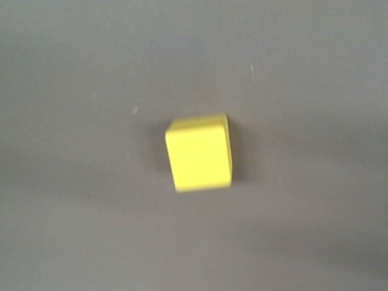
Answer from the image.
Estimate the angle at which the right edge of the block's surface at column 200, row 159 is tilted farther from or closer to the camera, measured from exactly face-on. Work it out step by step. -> Normal (right, down, forward): x=-0.09, y=0.24, z=-0.97
Result: Closer to the camera by 4°.
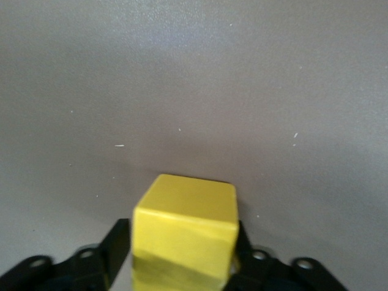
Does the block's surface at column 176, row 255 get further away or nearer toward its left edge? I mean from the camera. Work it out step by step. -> Normal (right, down, forward): x=-0.14, y=0.24, z=-0.96
Result: Further away.
